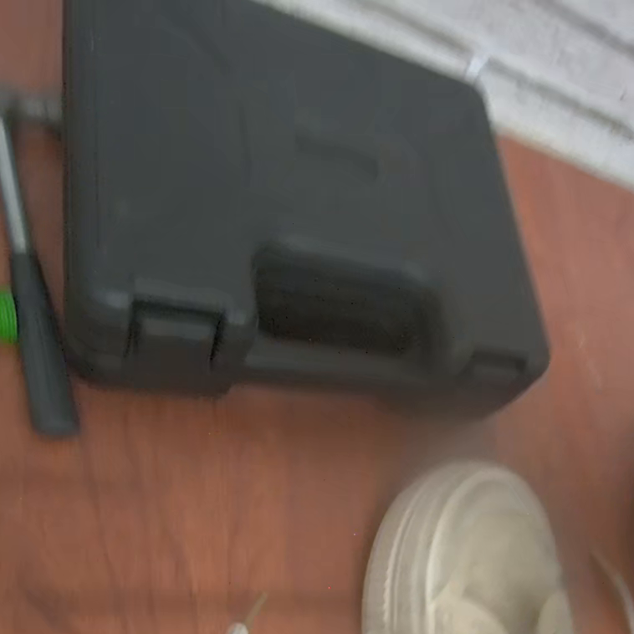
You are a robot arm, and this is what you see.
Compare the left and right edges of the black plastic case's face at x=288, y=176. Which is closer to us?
The left edge.
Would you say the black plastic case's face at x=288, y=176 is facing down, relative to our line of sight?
No.
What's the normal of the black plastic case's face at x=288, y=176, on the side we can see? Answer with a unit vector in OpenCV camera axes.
[0.40, -0.56, -0.73]
